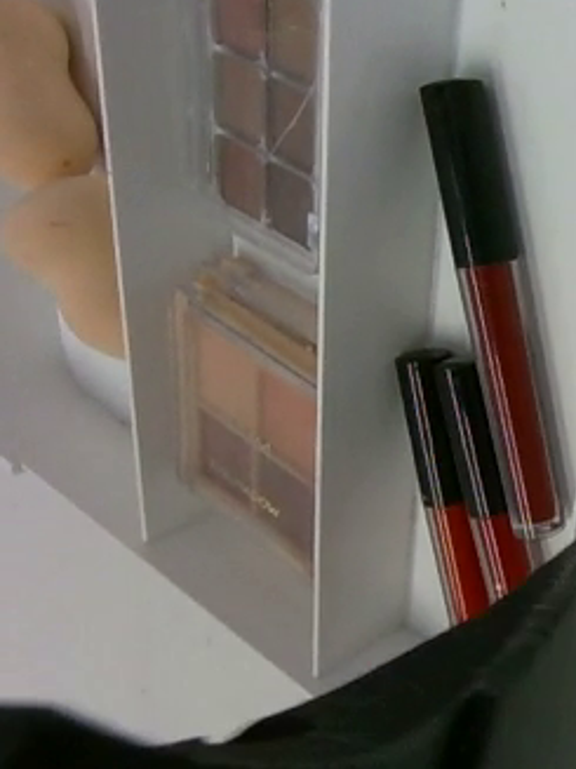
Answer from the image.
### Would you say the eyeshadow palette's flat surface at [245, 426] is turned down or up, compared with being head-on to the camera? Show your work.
Normal (right, down, forward): (-0.80, 0.27, -0.53)
Result: Down

